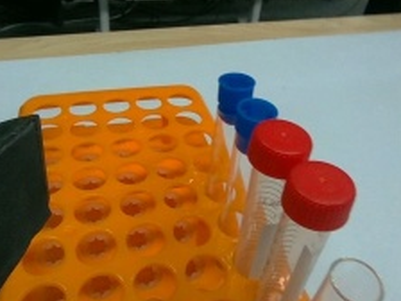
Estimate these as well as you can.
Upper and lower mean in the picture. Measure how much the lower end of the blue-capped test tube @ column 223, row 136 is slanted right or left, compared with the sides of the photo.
Left by 9 deg
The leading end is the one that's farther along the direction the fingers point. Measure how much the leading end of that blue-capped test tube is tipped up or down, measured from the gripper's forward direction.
Down by 69 deg
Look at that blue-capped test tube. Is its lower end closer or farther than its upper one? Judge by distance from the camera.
Farther
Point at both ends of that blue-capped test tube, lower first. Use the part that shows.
column 213, row 200 and column 233, row 71
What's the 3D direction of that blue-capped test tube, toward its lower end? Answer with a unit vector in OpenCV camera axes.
(-0.08, 0.73, 0.68)
